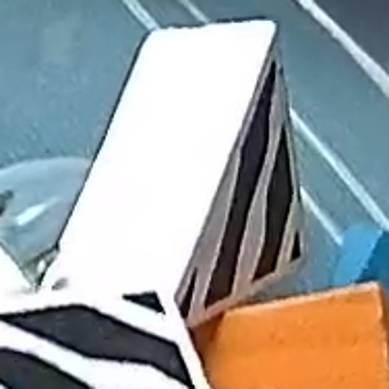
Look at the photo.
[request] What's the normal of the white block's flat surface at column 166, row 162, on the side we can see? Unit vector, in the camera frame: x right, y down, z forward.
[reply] (-0.44, -0.55, -0.71)
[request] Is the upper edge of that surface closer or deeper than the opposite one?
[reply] Deeper
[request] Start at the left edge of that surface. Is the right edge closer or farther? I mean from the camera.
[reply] Closer
